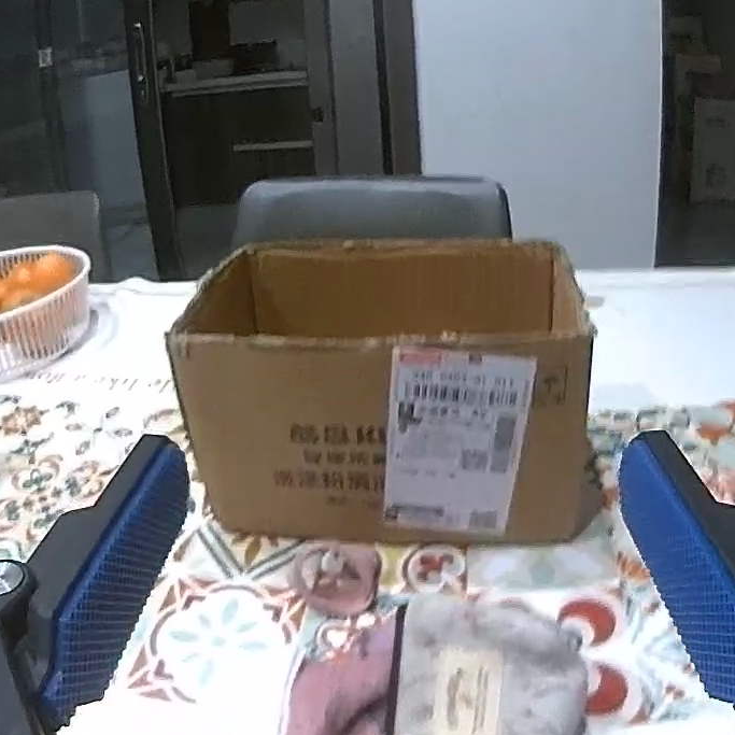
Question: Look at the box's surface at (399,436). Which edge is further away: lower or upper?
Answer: the lower edge

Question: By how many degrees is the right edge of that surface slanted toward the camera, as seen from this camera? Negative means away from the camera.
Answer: 7

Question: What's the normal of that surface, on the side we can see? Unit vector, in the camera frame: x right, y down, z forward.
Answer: x=-0.15, y=0.52, z=-0.84

